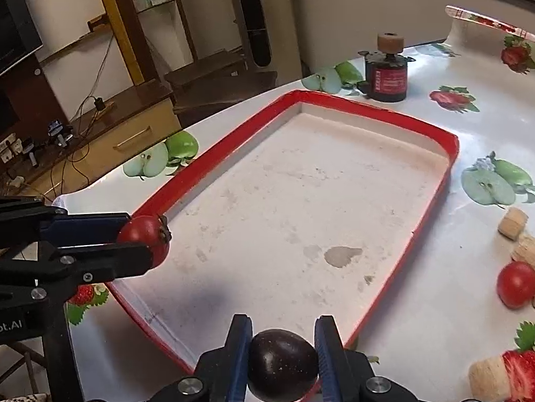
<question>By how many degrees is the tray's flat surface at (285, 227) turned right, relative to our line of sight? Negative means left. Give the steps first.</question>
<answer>Normal (right, down, forward): [-0.17, -0.71, -0.69]
Result: -10</answer>
